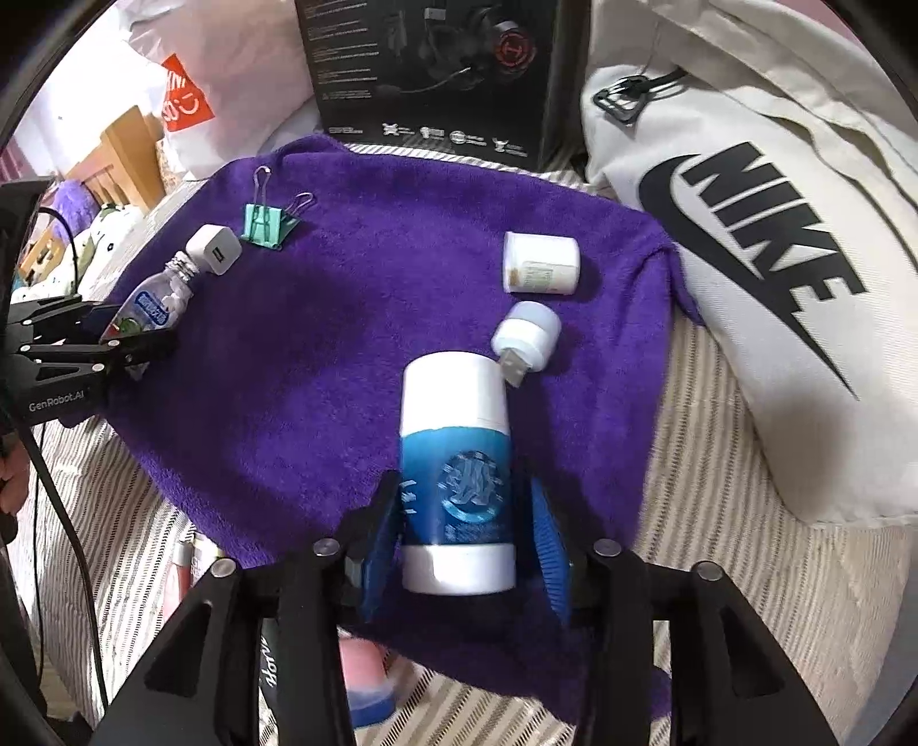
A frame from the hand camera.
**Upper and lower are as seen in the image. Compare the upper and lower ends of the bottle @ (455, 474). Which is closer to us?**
the lower end

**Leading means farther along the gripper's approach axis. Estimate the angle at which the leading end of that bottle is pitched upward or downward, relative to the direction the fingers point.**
upward by 51 degrees

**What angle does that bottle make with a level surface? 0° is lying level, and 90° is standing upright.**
0 degrees

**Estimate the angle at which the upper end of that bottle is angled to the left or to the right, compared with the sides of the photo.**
to the right by 1 degree

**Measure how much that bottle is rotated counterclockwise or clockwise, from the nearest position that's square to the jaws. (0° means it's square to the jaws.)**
clockwise by 1 degree

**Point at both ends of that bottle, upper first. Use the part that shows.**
(459, 351) and (453, 595)

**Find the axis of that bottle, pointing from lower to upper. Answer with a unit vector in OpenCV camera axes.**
(0.03, -0.89, 0.45)

